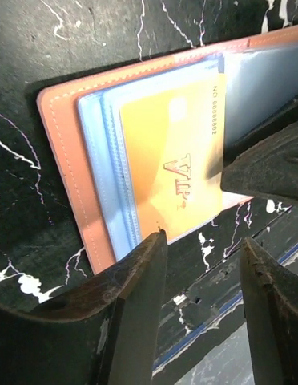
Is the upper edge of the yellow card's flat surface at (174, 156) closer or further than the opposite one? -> closer
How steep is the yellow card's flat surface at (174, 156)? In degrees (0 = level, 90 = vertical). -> 0°
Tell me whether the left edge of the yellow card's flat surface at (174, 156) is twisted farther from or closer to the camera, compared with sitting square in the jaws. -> closer
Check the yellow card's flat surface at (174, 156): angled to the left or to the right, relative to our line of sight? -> right
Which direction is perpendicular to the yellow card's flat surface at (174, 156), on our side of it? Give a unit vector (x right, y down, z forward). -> (0.51, 0.49, -0.71)
